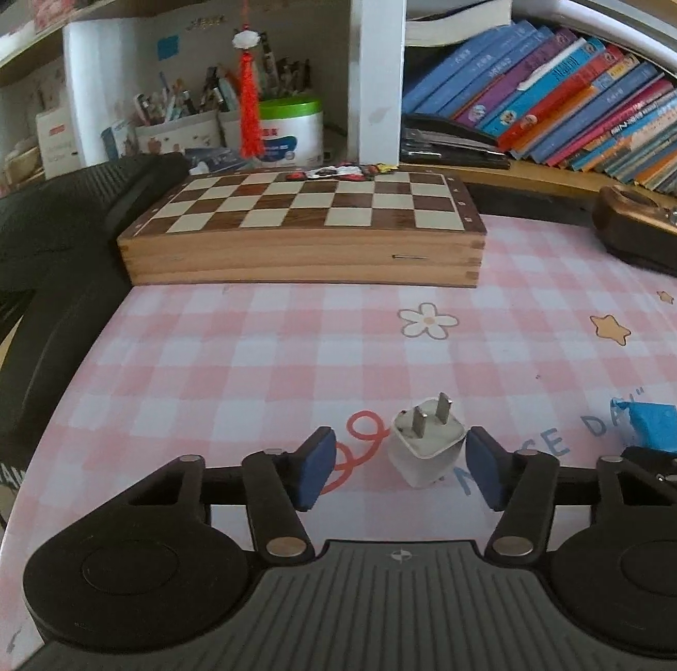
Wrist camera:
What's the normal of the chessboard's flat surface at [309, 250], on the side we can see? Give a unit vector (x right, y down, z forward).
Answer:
x=-0.10, y=0.61, z=-0.79
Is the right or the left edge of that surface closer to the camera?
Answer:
right
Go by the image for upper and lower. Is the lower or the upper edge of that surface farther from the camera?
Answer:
lower
